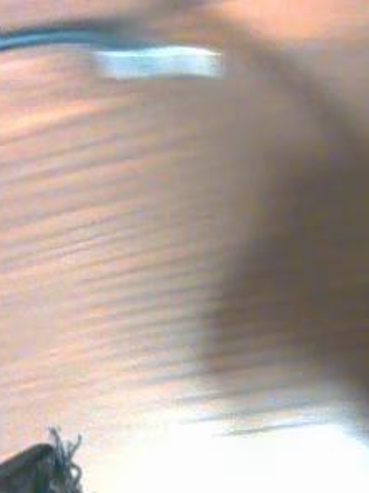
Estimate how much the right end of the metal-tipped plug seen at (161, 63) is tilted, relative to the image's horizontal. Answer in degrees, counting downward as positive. -1
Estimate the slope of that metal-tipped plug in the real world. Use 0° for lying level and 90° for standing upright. 0°
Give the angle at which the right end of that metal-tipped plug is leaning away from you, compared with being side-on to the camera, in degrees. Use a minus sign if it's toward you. -26
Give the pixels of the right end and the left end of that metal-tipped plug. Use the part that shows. (222, 61) and (97, 64)
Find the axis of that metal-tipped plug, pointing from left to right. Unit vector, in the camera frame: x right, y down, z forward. (0.91, 0.03, -0.41)
